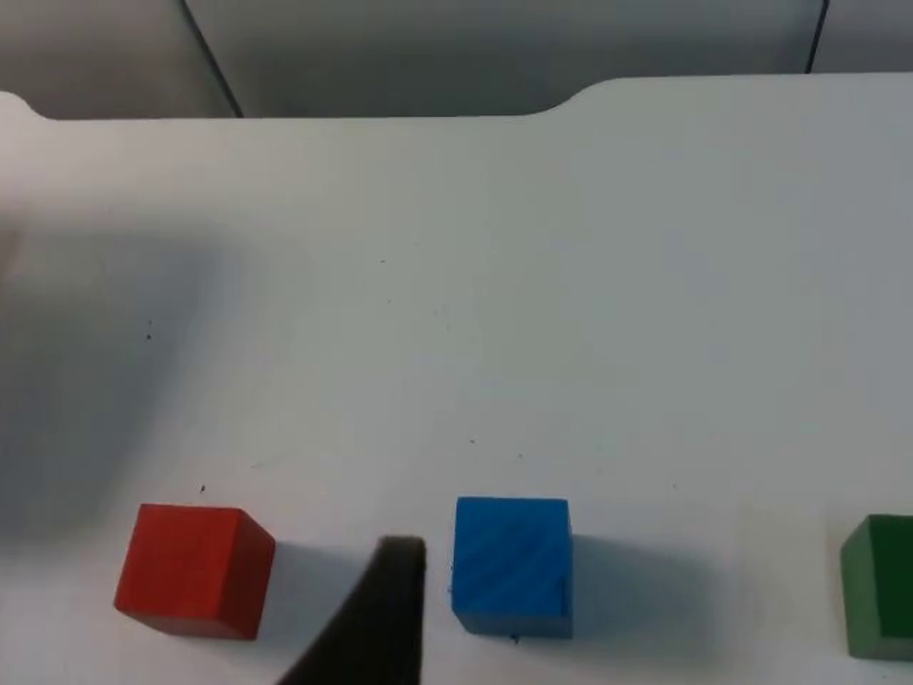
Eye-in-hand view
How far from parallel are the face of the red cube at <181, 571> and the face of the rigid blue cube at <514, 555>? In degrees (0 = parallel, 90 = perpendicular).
1°
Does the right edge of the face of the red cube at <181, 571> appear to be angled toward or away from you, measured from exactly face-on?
toward me
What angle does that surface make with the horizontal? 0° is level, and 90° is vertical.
1°
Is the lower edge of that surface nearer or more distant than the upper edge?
nearer
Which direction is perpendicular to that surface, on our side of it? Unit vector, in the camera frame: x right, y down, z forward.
[-0.14, -0.51, -0.85]
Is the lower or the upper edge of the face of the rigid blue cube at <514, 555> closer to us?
the lower edge
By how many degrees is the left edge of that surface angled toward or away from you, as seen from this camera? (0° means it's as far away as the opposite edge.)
6° away from me
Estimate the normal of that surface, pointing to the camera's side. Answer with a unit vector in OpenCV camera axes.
[-0.15, -0.51, -0.85]
